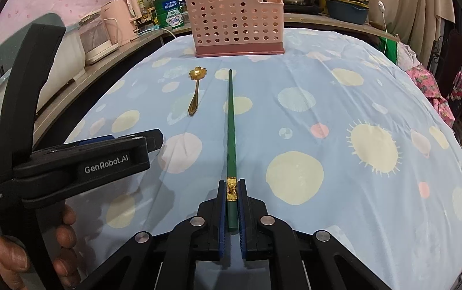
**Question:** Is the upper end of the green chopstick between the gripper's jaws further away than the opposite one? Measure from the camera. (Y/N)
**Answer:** Y

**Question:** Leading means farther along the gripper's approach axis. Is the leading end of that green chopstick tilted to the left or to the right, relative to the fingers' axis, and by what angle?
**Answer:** 1° left

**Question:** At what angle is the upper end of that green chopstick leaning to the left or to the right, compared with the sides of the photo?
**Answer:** 1° left

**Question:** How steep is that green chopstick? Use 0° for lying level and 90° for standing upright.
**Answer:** 3°

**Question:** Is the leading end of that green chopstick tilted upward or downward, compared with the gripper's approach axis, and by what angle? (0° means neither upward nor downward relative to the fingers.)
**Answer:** 30° up

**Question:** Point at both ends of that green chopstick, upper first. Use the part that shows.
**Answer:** 230,69 and 232,231

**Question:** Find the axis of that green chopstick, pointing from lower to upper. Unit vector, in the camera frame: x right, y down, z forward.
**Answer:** (-0.01, -0.71, 0.70)

